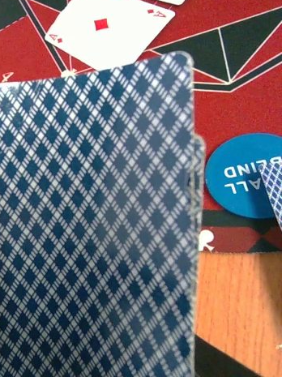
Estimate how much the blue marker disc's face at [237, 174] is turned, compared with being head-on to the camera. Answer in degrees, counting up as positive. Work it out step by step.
Normal (right, down, forward): x=-0.17, y=-0.24, z=-0.96
Result: 16
